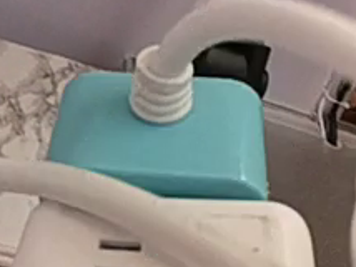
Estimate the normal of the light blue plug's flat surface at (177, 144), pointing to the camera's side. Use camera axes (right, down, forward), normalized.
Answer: x=0.03, y=-0.69, z=-0.72
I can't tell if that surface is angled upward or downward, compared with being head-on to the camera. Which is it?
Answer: up
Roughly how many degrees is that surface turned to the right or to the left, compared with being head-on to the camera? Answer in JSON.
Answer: {"direction": "right", "degrees": 2}
